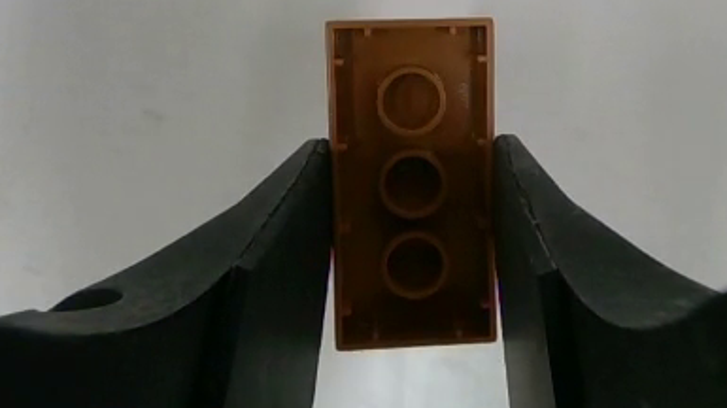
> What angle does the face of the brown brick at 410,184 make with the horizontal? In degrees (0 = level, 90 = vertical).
7°
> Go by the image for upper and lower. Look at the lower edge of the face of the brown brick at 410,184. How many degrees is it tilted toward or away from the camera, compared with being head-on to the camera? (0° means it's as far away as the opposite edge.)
6° away
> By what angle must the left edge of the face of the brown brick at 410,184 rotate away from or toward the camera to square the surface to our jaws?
Turn it 7° away from the camera
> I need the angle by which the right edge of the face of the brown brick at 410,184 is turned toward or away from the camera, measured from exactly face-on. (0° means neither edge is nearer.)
4° away
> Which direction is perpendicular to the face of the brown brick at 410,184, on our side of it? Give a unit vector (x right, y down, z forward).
(0.01, 0.13, -0.99)
